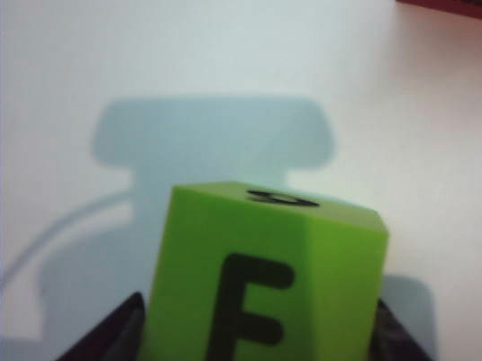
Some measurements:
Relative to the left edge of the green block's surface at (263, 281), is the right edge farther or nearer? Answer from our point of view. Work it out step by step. Normal (right, down, forward): x=-0.23, y=0.01, z=-0.97
Result: Nearer.
